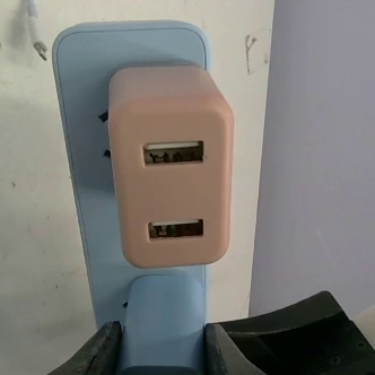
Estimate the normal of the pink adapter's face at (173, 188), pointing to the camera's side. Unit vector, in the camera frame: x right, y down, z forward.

(0.10, 0.33, -0.94)

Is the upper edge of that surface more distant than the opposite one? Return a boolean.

False

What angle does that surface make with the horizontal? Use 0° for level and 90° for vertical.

59 degrees

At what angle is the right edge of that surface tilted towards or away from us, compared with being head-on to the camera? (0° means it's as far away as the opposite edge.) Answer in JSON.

{"direction": "away", "degrees": 4}

